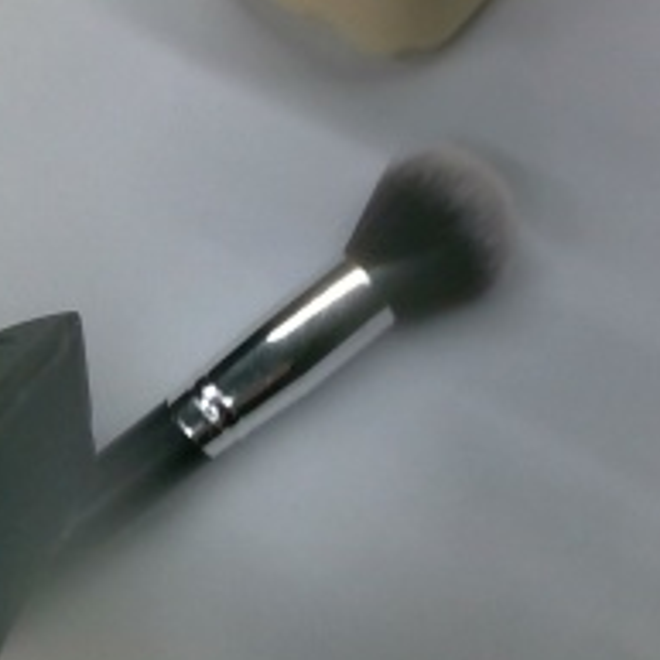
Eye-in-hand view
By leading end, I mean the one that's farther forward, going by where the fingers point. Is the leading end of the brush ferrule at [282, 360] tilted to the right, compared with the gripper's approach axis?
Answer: Yes.
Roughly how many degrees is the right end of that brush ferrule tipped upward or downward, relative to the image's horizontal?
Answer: 39 deg up.
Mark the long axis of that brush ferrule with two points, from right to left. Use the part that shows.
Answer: [375, 285] and [186, 437]
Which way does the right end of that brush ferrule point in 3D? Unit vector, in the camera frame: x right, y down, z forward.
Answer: (0.78, -0.63, 0.02)
